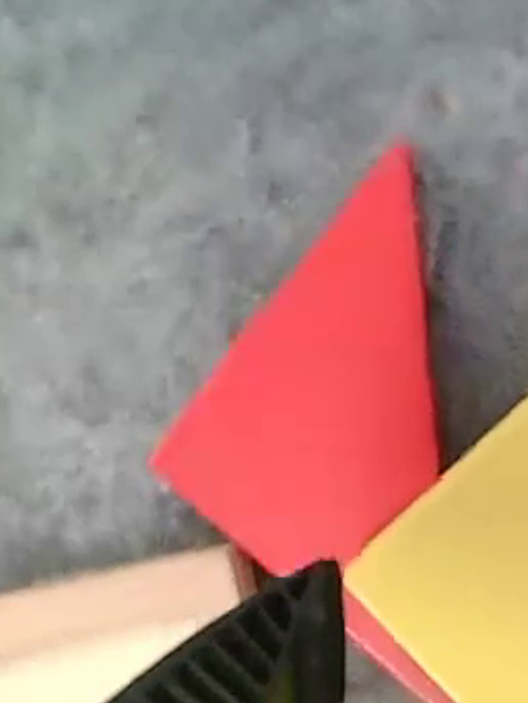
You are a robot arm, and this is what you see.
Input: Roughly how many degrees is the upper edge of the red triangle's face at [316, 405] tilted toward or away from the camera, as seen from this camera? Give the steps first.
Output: Normal (right, down, forward): x=-0.36, y=-0.11, z=-0.93
Result: 4° away
